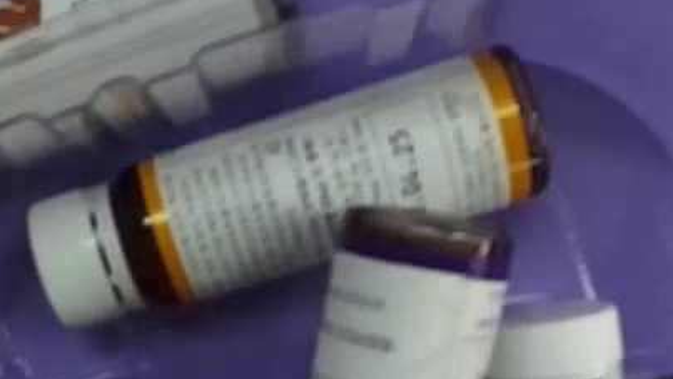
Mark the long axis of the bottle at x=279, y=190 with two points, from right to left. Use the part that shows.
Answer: x=534, y=96 and x=39, y=279
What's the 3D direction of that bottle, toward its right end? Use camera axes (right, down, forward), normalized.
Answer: [0.94, -0.34, 0.01]
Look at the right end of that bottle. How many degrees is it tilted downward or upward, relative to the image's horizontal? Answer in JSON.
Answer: {"direction": "up", "degrees": 20}
